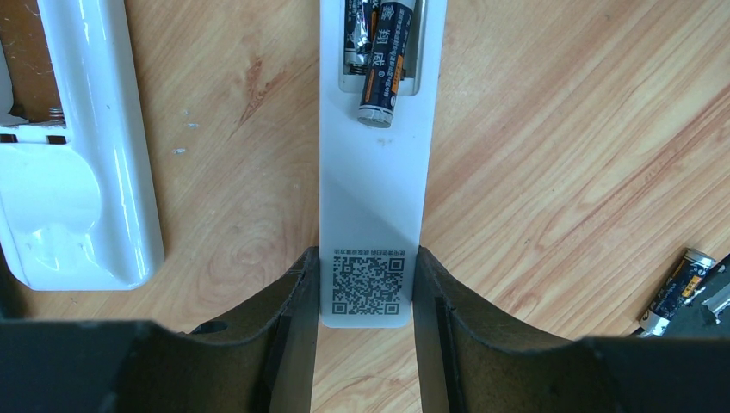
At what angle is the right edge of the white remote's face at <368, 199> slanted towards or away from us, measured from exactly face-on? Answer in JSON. {"direction": "away", "degrees": 3}
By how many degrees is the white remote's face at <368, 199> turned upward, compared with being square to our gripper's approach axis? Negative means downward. 31
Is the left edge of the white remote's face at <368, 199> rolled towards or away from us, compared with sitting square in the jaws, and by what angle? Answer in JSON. {"direction": "towards", "degrees": 3}
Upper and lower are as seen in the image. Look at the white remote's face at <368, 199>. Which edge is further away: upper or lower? lower
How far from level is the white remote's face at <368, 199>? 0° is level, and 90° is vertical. 2°
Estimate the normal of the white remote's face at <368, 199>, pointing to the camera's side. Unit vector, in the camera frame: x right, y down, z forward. x=0.04, y=0.33, z=-0.94
